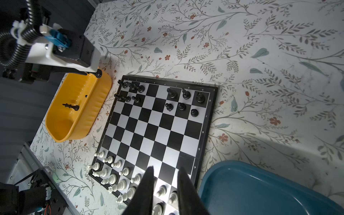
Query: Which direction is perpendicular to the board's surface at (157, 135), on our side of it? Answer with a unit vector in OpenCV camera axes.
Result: [-0.35, -0.25, -0.90]
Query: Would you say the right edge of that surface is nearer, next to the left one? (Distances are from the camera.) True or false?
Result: True.
